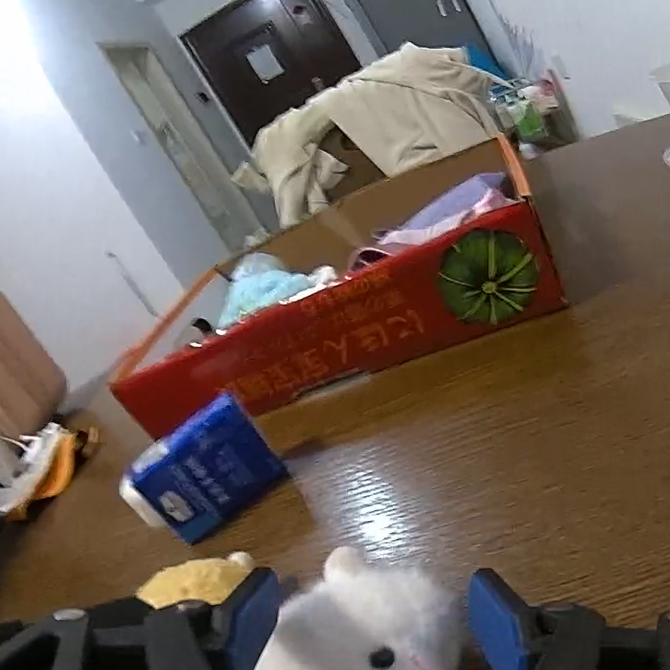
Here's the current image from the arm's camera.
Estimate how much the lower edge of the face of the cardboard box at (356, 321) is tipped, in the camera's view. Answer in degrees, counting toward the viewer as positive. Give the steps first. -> Normal (right, down, forward): (-0.18, 0.52, -0.83)
Result: -31
